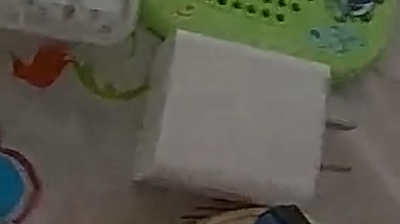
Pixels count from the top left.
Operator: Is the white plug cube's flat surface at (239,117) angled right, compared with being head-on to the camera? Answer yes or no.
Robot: yes
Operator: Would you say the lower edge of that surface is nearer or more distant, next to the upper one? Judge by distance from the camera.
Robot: nearer
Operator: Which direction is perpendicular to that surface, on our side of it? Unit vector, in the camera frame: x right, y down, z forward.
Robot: x=0.29, y=-0.14, z=-0.95
